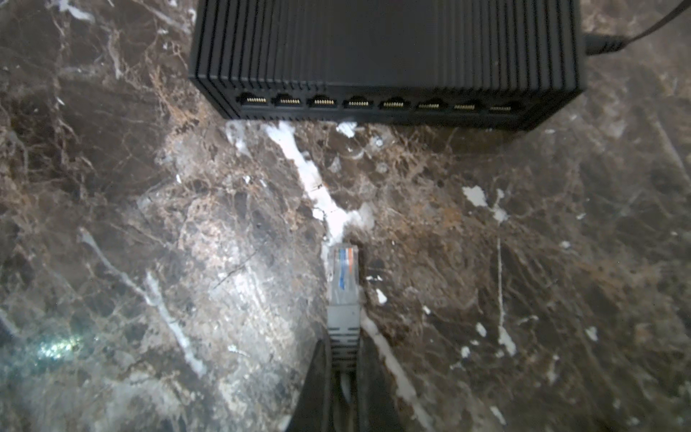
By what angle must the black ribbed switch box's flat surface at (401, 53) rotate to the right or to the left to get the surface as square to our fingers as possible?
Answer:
Turn it right by 3 deg.
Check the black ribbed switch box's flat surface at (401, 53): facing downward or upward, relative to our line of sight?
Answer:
Up.
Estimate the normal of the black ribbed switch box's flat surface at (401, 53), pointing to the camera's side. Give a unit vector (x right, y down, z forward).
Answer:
[-0.03, -0.13, -0.99]
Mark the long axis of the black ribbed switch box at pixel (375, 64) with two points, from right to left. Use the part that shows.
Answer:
(593, 68) and (185, 61)
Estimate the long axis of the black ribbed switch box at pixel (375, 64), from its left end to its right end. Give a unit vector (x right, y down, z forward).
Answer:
[1.00, 0.04, -0.04]
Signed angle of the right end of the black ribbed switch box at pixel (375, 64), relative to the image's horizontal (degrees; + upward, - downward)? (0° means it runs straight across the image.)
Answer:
-1
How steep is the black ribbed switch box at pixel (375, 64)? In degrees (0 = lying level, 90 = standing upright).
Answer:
0 deg.
